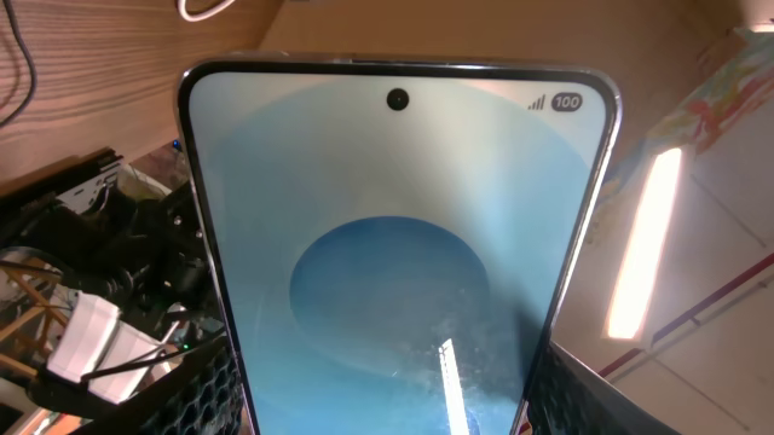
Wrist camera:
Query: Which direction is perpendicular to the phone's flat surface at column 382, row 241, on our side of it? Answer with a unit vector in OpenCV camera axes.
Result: x=-0.01, y=0.45, z=-0.90
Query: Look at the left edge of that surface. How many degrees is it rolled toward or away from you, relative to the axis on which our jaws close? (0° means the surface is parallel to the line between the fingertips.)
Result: 0°
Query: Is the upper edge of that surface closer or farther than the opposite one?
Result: closer
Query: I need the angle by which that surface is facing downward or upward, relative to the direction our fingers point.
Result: 1° downward
